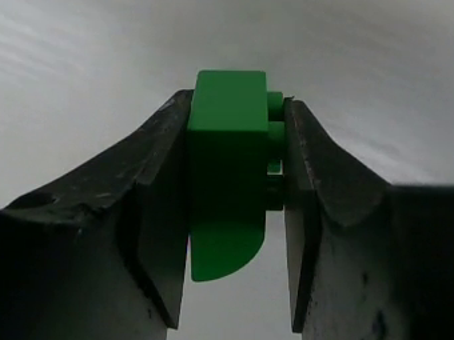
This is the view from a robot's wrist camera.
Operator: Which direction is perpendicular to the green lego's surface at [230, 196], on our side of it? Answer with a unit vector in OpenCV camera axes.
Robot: x=0.01, y=0.60, z=-0.80
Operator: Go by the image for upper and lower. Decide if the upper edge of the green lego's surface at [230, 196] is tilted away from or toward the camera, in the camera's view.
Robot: toward the camera
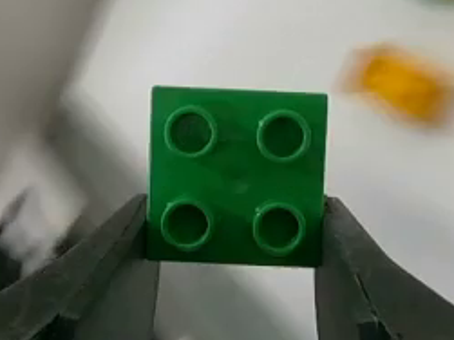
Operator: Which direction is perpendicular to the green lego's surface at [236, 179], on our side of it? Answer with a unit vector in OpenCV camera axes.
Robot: x=-0.10, y=-0.03, z=-0.99
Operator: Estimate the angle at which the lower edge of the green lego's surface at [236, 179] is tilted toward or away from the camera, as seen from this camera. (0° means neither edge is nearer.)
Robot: 1° toward the camera
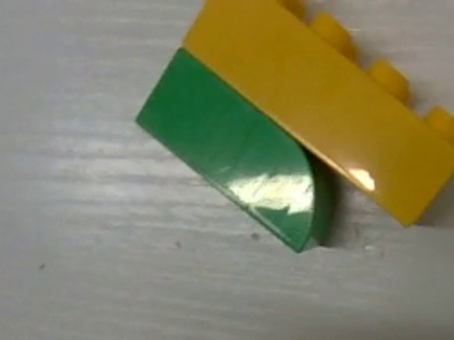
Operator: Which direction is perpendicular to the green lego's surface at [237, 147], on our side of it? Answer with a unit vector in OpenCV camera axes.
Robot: x=-0.28, y=-0.03, z=-0.96
